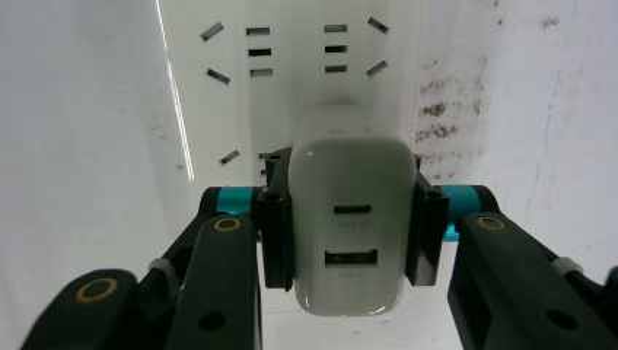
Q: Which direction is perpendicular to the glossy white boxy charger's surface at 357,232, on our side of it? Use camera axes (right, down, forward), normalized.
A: [0.10, 0.33, -0.94]
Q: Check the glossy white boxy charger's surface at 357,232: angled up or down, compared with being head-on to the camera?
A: Down
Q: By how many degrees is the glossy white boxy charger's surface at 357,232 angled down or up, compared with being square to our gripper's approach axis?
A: 2° down
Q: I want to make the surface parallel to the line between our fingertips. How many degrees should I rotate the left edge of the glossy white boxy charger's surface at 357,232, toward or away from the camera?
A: Turn it 5° away from the camera
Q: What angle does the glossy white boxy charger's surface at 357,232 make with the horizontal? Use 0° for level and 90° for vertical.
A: 2°
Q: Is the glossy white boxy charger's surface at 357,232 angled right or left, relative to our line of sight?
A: Right
